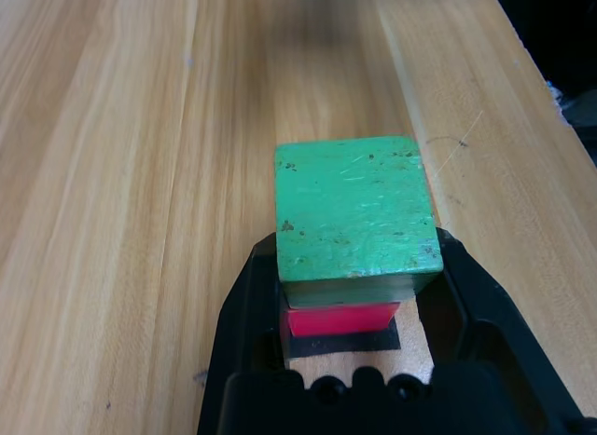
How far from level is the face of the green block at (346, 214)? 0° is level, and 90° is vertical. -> 6°
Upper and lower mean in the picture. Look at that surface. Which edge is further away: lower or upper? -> upper
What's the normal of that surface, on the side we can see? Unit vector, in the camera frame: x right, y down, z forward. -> [-0.05, -0.40, -0.91]
